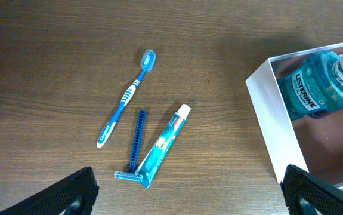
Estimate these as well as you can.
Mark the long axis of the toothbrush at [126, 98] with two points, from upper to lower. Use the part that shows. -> [155, 52] and [97, 146]
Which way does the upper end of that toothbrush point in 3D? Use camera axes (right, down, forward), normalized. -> (0.47, -0.86, 0.19)
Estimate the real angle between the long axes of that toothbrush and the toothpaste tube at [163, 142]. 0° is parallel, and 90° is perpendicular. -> 7 degrees
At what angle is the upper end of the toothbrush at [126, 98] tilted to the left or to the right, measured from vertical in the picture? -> right by 31 degrees
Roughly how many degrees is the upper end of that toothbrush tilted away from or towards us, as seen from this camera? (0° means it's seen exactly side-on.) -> away by 7 degrees
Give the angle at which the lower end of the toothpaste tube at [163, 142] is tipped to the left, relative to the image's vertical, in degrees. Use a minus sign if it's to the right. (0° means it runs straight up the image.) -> 32
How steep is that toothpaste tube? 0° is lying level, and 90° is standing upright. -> 5 degrees
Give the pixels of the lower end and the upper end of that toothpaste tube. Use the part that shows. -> [138, 183] and [187, 105]
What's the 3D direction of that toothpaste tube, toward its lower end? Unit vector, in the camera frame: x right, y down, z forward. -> (-0.54, 0.84, -0.10)
